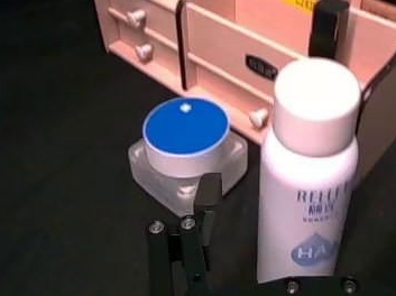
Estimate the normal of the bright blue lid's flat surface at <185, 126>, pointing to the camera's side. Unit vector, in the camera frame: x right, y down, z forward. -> x=-0.04, y=-0.67, z=-0.75
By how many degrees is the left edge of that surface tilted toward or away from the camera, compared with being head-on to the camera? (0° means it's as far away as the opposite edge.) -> Away by 5°
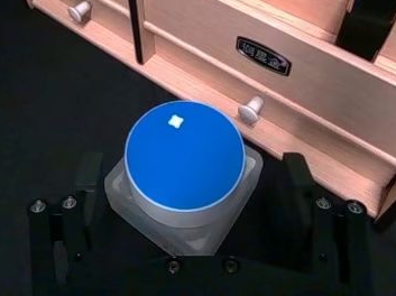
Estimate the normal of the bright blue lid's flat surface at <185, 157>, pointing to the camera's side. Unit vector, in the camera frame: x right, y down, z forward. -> x=0.05, y=-0.44, z=-0.90
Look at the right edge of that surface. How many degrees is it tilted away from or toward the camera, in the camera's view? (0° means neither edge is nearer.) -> Away by 2°
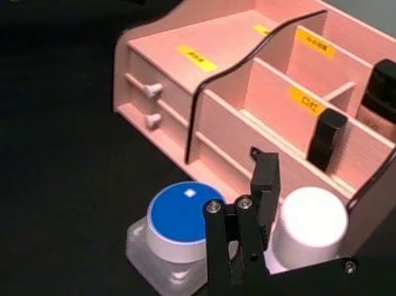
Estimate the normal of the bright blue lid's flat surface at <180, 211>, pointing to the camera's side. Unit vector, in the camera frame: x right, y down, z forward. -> x=0.11, y=-0.70, z=-0.71
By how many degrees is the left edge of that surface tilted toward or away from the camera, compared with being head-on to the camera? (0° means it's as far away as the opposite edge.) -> Toward by 6°
